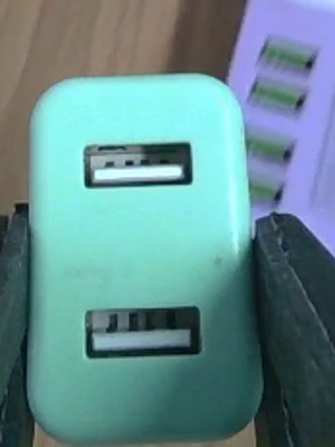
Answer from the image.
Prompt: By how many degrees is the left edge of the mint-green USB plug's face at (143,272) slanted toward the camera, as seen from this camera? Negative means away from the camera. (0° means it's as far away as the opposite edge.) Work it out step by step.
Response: Normal (right, down, forward): [0.01, -0.04, -1.00]
Result: -1

